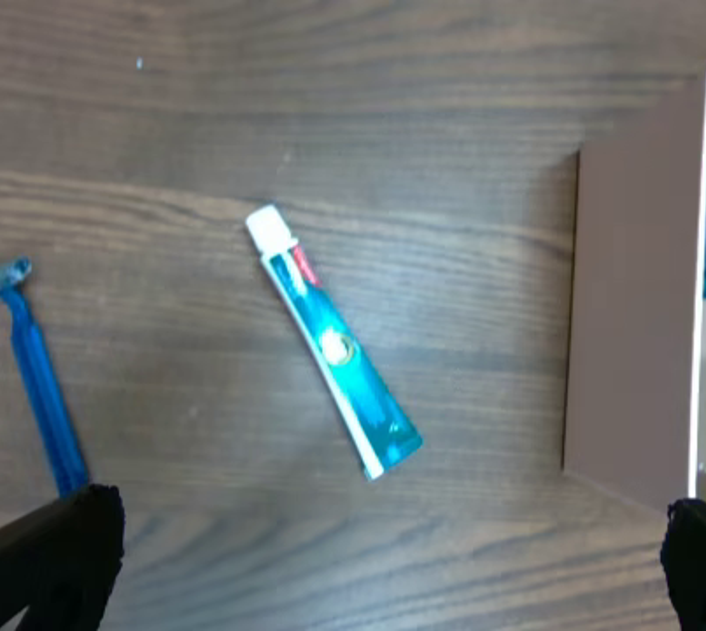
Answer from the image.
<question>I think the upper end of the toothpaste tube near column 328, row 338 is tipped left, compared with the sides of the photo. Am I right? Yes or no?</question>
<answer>Yes</answer>
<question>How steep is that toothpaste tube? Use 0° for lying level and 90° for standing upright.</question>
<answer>7°</answer>
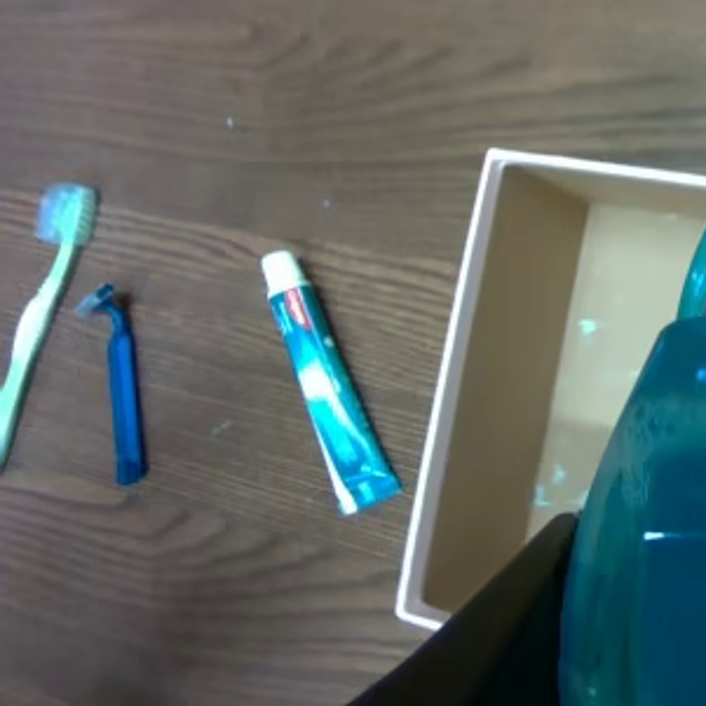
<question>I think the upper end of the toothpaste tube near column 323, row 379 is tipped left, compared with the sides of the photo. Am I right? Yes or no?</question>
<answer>Yes</answer>
